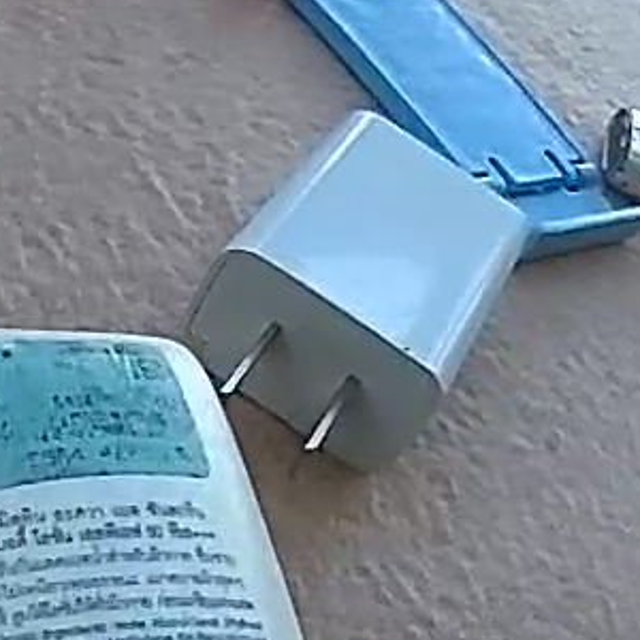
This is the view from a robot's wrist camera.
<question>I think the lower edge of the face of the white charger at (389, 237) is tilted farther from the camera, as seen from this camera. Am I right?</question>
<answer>No</answer>
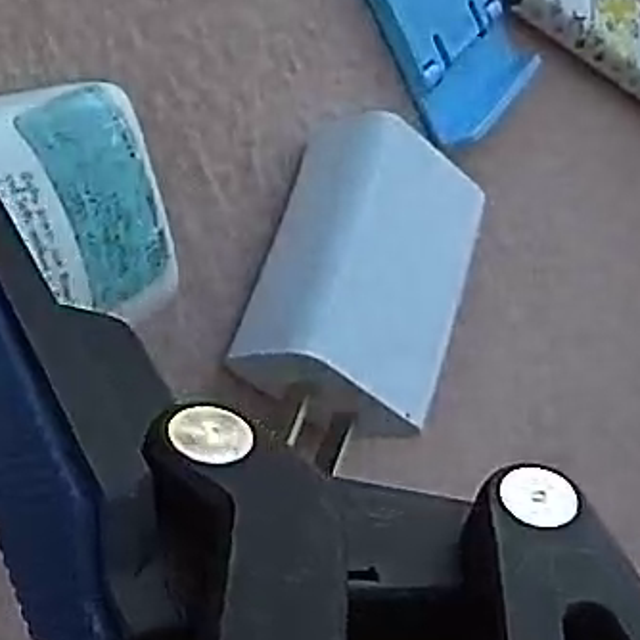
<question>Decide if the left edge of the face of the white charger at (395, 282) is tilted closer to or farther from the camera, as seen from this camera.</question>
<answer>Closer to the camera</answer>
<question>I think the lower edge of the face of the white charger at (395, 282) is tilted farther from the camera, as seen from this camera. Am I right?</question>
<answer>No</answer>
